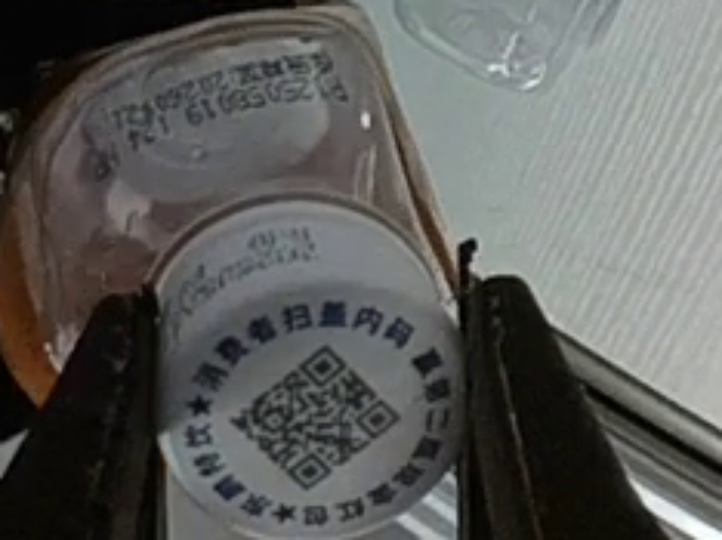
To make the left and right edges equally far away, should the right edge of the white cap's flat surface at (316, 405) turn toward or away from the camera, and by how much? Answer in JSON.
{"turn": "toward", "degrees": 8}
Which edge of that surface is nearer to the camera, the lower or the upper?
Upper.
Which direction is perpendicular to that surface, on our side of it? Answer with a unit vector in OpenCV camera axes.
[0.17, 0.35, -0.92]
